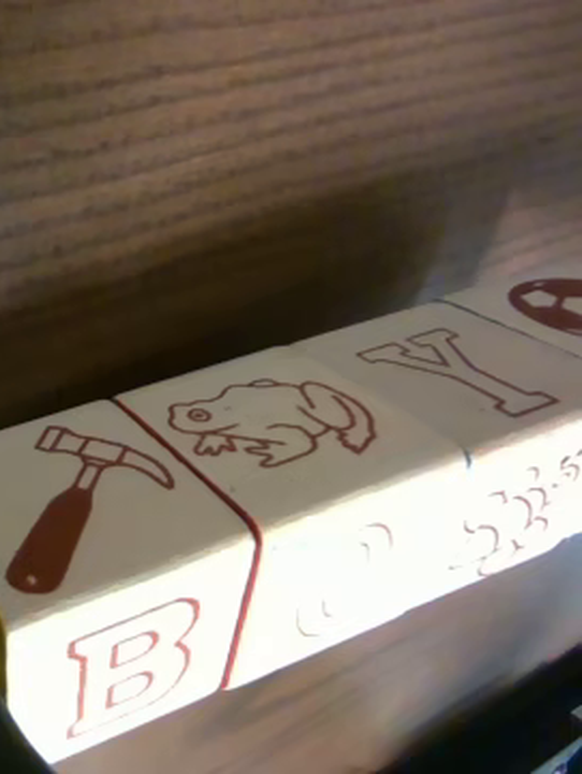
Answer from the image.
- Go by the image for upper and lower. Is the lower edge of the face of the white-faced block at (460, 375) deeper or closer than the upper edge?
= closer
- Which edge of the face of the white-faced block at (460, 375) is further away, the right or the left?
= the right edge
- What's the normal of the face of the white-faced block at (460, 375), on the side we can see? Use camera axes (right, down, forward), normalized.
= (0.18, -0.85, -0.50)
